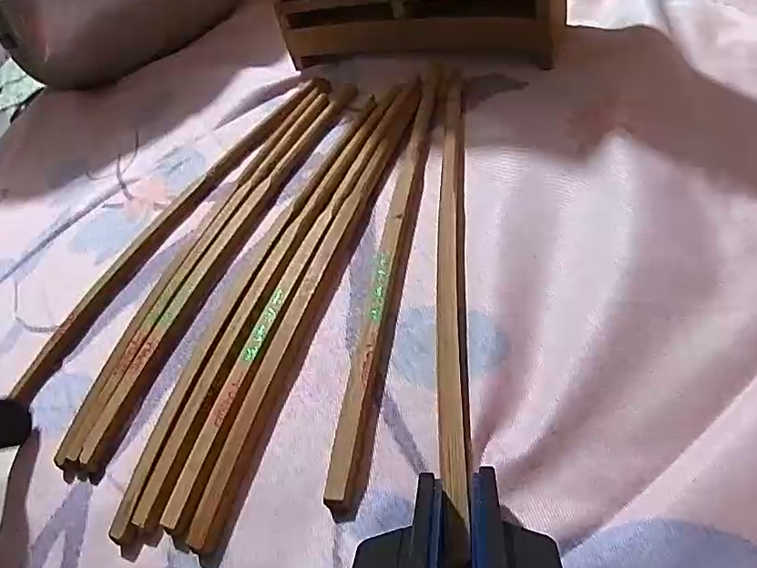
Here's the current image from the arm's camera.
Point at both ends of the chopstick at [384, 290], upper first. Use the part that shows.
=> [438, 67] and [340, 516]
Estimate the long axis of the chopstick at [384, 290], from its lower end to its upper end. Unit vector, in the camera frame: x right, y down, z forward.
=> x=0.17, y=-0.76, z=0.62
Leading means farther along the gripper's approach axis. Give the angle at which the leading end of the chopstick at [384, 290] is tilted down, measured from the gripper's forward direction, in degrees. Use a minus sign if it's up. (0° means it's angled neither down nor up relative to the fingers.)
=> -41
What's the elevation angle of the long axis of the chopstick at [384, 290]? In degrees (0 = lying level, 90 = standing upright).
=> 0°.
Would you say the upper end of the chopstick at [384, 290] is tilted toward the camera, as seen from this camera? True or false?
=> False.
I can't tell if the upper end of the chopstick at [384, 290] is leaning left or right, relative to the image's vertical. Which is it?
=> Right.
